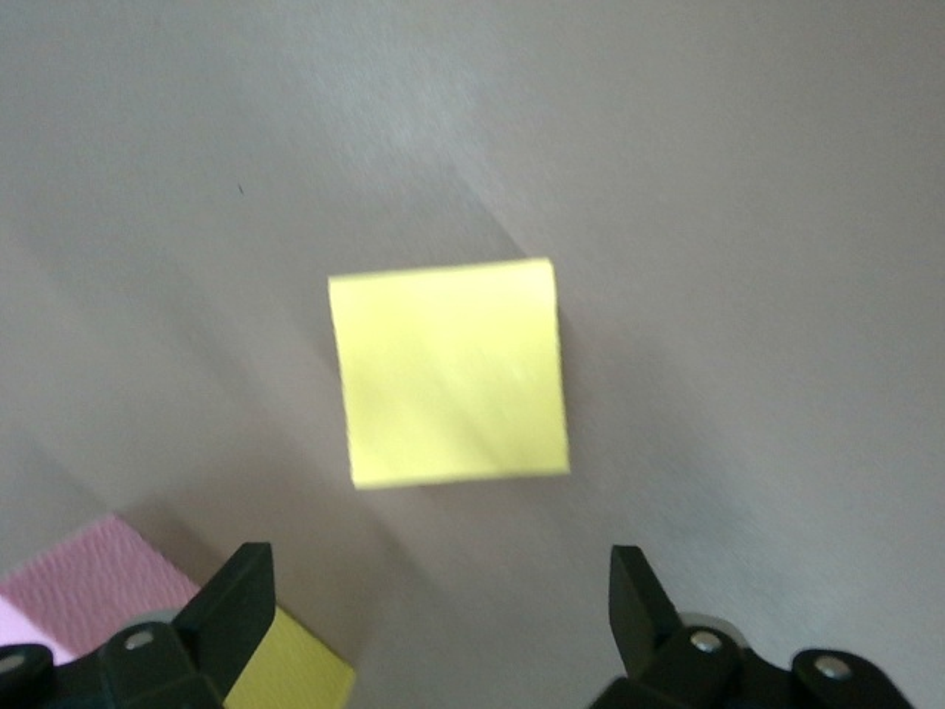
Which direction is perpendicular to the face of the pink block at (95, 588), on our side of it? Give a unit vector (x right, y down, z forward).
x=0.66, y=-0.74, z=-0.10
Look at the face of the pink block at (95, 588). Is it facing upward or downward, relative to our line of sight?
up
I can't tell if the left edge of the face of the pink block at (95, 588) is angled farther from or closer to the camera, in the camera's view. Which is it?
closer
